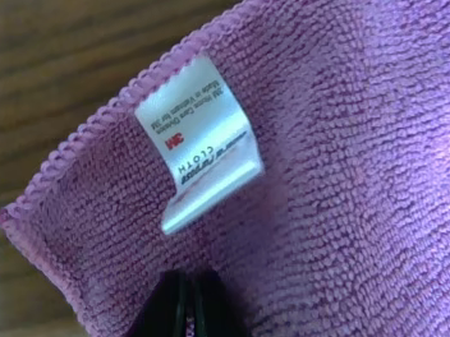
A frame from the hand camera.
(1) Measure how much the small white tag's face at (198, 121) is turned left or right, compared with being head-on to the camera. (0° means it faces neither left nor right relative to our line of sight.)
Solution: Left by 4 degrees.
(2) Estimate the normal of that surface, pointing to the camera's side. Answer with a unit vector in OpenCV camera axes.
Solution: x=-0.01, y=0.11, z=-0.99
